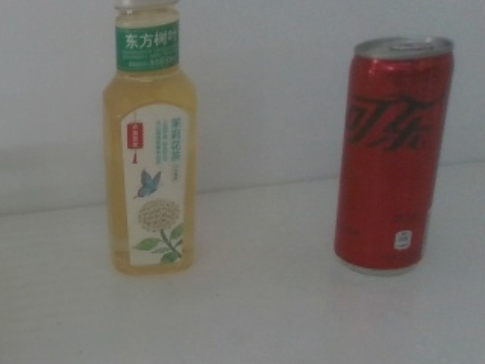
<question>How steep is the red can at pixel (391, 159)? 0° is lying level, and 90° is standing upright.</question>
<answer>85 deg</answer>
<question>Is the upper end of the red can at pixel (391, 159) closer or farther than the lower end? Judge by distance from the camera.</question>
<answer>Closer</answer>
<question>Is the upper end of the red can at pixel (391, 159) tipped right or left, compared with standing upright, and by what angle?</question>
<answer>0 deg</answer>
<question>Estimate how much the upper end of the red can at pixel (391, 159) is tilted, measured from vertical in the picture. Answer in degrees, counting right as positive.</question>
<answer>9</answer>
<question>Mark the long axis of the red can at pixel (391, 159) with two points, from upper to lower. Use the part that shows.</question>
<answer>(410, 37) and (373, 273)</answer>
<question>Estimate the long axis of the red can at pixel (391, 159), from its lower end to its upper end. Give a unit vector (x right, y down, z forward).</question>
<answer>x=0.01, y=-0.89, z=-0.45</answer>
